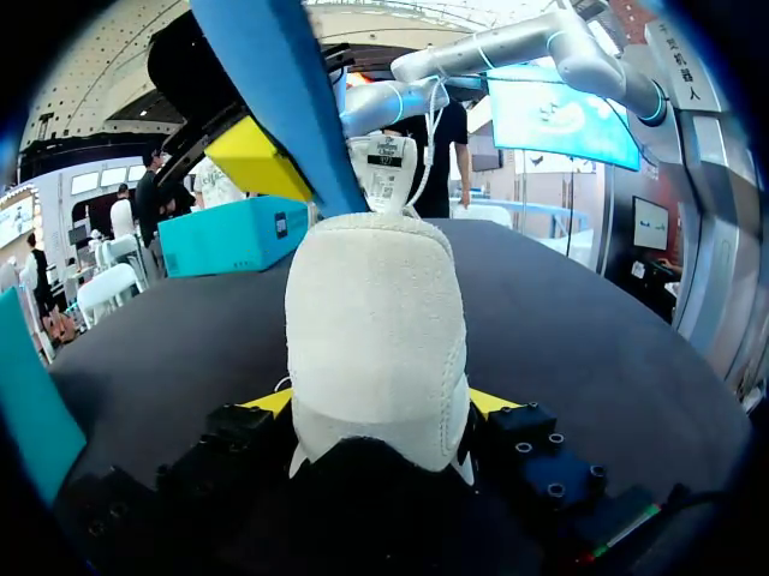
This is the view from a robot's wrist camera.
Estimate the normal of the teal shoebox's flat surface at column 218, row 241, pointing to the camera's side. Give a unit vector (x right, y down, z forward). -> [-0.04, 0.40, -0.92]
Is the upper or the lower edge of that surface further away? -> Lower.
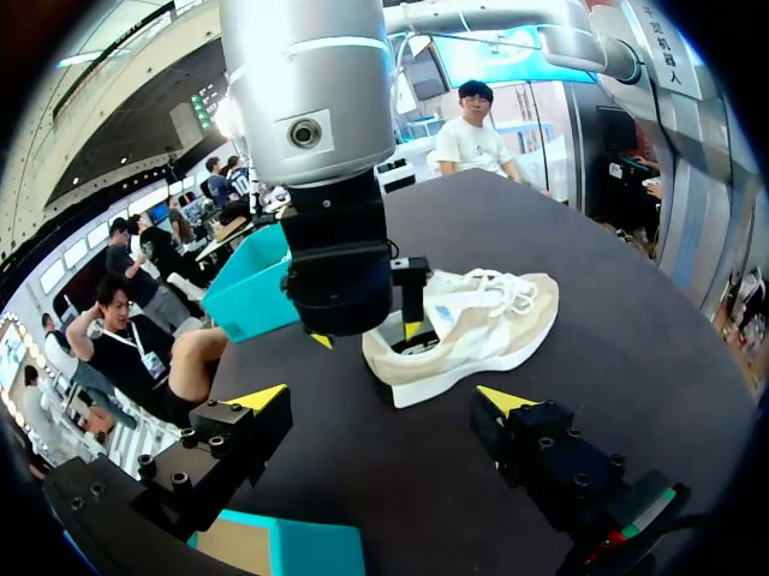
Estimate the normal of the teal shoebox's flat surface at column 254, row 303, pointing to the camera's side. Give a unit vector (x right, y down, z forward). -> [0.15, 0.57, -0.81]
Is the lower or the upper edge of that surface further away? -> Lower.
